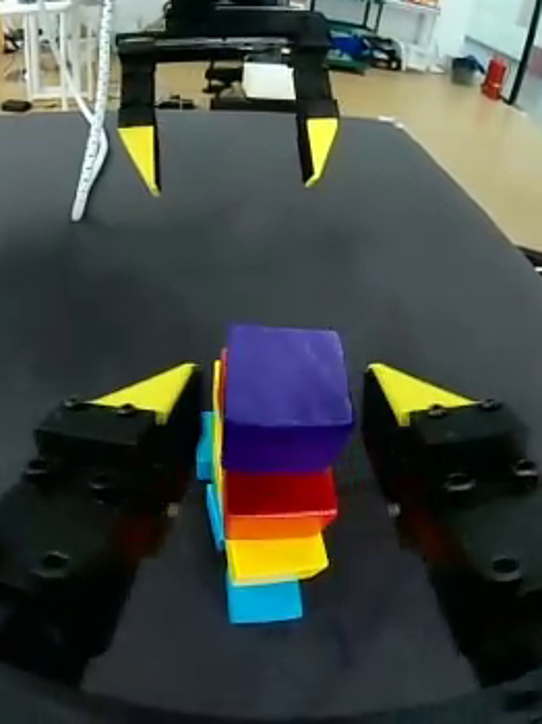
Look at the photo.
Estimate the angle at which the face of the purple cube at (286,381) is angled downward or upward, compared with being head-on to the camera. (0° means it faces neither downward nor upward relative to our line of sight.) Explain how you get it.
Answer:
Normal (right, down, forward): (0.07, -0.60, -0.80)
Result: Up by 35°.
